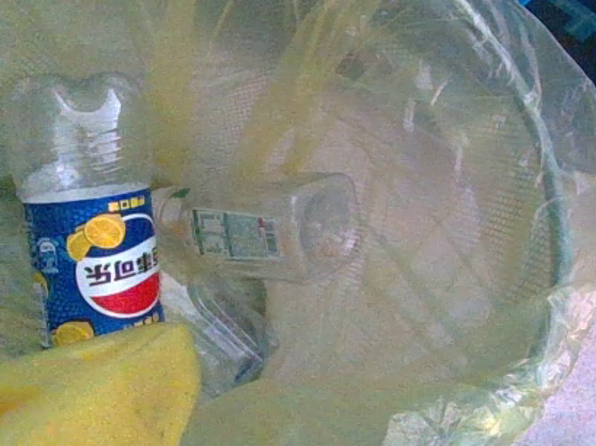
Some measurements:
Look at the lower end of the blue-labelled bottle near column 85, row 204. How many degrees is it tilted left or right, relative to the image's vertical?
8 degrees right.
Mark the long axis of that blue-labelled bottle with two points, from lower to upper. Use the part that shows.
column 105, row 334 and column 66, row 74
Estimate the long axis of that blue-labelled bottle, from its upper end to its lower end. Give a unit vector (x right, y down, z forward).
(0.14, 0.98, 0.15)
